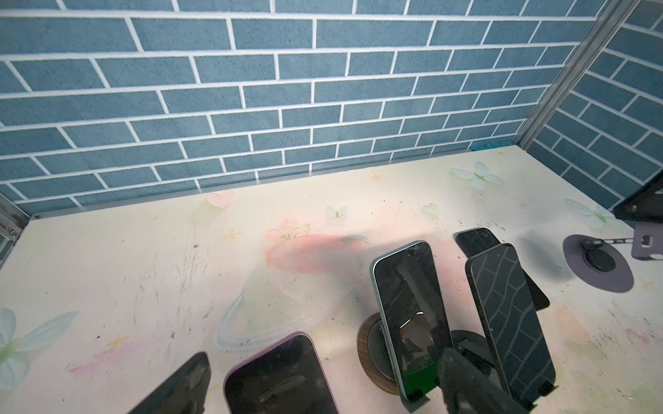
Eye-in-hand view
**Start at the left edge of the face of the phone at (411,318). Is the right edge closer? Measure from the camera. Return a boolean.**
False

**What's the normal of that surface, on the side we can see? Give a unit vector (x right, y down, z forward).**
[0.31, -0.05, -0.95]

